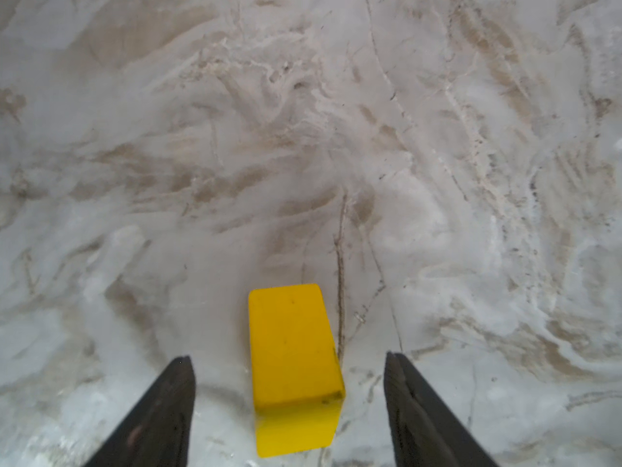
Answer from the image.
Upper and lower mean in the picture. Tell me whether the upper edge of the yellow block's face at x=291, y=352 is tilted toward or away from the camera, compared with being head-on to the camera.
Away.
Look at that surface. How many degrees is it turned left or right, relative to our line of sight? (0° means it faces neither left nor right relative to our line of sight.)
Right by 3 deg.
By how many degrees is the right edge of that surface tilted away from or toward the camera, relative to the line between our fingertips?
Away by 3 deg.
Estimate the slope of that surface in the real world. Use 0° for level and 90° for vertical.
38 deg.
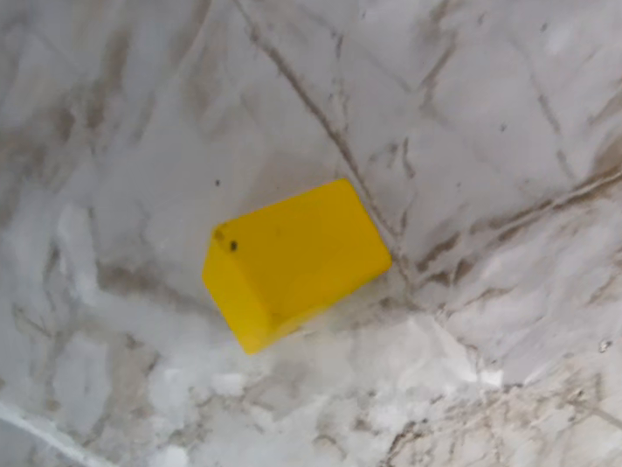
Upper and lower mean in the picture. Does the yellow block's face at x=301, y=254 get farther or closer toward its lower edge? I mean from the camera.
Closer.
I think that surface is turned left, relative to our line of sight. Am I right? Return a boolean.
False
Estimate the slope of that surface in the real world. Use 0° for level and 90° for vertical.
45 deg.
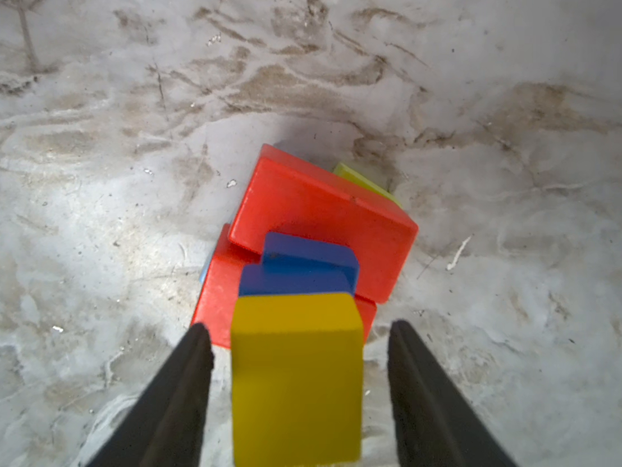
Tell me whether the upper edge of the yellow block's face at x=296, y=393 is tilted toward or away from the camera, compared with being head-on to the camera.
Toward.
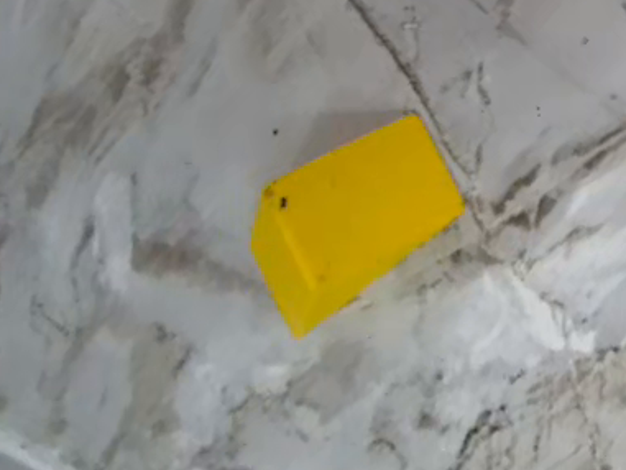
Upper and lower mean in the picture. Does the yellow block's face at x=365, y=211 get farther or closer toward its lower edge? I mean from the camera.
Closer.
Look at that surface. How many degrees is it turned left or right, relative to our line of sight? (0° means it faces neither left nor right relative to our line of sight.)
Right by 7 deg.
